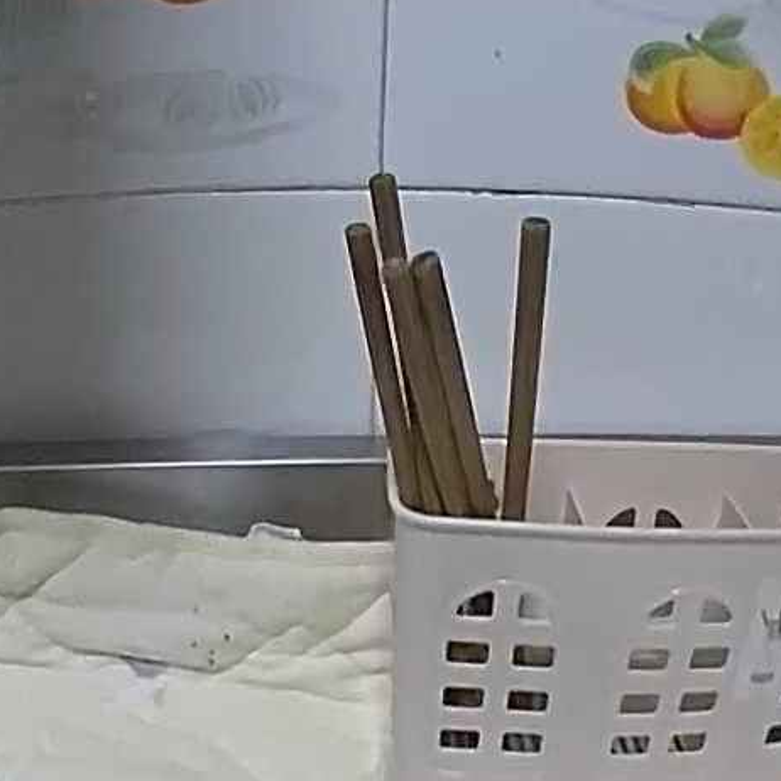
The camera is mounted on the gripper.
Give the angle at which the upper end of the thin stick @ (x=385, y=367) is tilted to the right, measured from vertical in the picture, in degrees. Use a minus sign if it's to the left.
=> -11
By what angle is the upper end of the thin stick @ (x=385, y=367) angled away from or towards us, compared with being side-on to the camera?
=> Towards us by 38 deg
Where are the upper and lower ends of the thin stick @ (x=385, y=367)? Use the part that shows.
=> (x=355, y=222) and (x=414, y=512)
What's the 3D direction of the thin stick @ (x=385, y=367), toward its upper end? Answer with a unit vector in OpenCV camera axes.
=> x=-0.15, y=-0.76, z=-0.63
